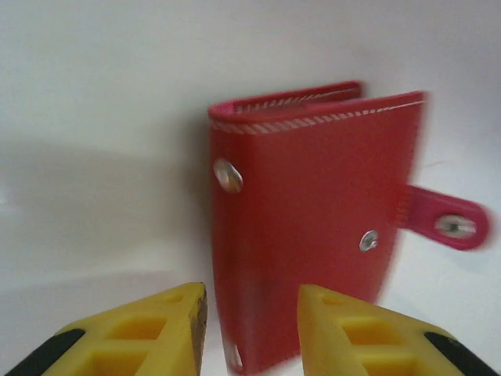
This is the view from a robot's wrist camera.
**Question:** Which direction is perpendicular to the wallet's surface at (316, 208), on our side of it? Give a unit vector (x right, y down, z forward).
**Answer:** x=0.46, y=0.38, z=-0.80

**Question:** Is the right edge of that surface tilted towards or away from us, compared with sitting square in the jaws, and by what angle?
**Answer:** away from us by 28°

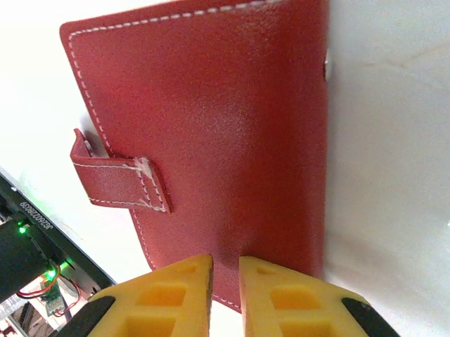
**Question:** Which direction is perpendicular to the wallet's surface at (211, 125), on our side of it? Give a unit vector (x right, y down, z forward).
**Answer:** x=-0.47, y=0.48, z=-0.74

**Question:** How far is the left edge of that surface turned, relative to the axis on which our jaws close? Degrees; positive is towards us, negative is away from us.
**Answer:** -28

